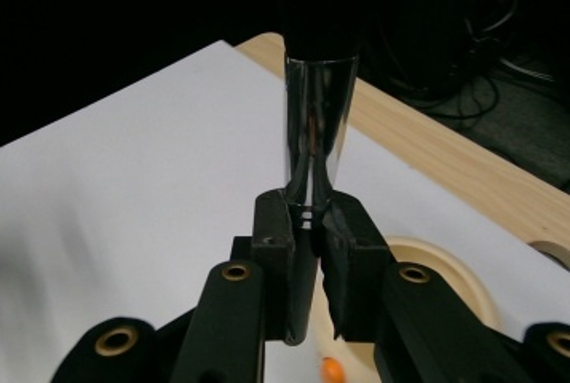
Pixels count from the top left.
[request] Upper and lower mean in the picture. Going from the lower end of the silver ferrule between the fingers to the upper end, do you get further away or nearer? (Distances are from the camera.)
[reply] nearer
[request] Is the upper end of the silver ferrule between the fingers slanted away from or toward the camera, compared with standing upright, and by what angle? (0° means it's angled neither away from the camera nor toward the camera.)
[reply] 15° away from the camera
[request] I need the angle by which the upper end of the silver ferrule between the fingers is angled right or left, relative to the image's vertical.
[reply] 6° right
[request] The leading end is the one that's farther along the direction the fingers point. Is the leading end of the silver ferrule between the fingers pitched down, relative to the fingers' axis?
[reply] yes
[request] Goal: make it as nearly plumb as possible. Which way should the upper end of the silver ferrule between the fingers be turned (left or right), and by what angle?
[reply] turn it 9° left
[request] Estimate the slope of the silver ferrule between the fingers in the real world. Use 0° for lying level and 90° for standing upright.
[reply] 72°
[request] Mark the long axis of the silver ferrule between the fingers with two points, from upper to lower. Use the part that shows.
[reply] (322, 53) and (304, 224)
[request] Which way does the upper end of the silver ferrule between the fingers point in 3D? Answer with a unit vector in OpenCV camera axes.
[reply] x=0.05, y=-0.79, z=-0.61
